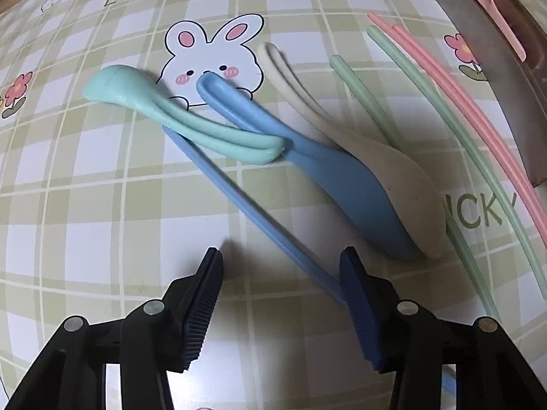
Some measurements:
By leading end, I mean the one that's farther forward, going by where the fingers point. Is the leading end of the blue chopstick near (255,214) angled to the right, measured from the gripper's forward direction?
No

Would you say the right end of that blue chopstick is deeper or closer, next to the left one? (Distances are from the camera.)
Closer

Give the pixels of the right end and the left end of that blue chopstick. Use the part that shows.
(349,300) and (165,124)

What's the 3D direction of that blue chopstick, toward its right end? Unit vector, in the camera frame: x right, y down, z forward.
(0.72, 0.67, -0.20)

